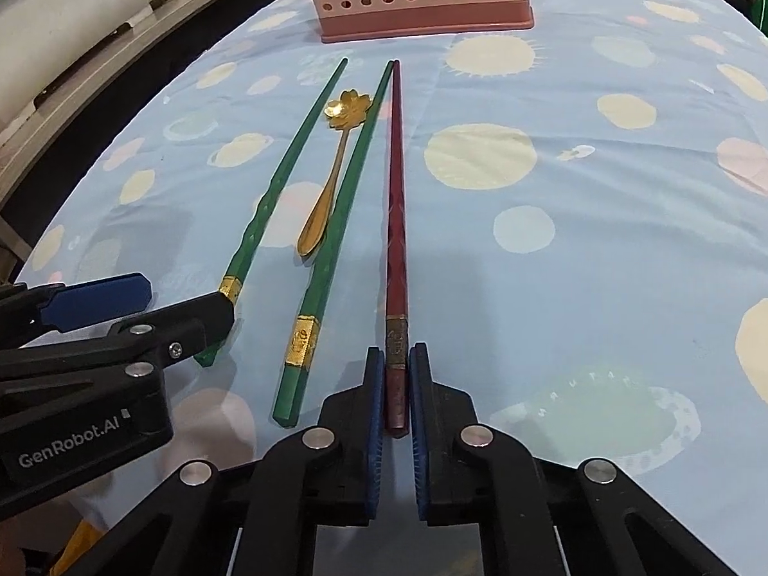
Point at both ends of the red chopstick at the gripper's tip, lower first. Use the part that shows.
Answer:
(396, 437) and (396, 60)
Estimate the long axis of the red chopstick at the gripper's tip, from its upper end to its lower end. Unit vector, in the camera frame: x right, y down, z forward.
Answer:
(-0.02, 0.83, -0.56)
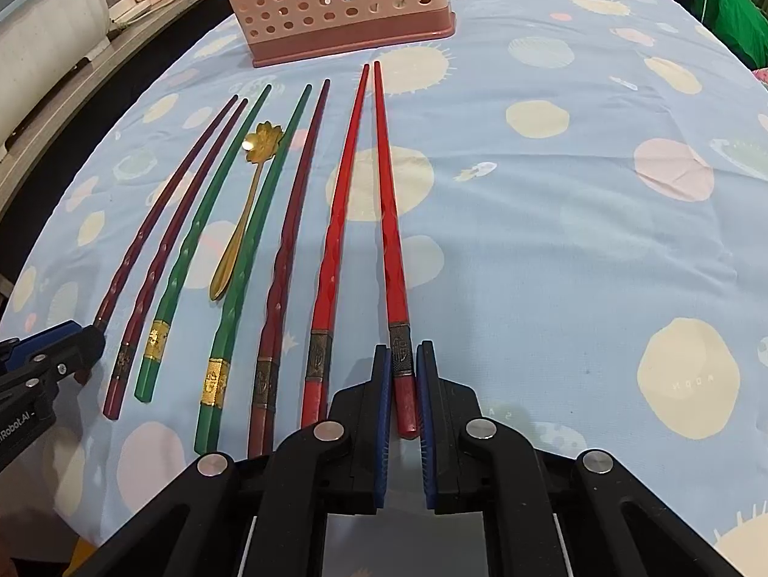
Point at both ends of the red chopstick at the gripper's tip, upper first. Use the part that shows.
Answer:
(376, 61) and (410, 438)
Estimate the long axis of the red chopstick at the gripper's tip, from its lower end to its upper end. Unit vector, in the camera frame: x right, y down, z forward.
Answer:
(-0.06, -0.86, 0.51)
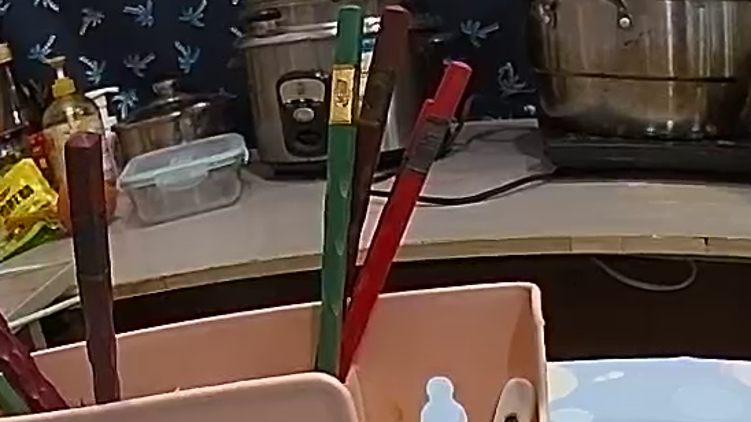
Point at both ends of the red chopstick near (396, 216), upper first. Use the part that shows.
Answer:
(459, 60) and (336, 375)
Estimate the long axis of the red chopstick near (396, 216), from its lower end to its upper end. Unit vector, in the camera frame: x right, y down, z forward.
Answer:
(0.34, -0.94, 0.08)
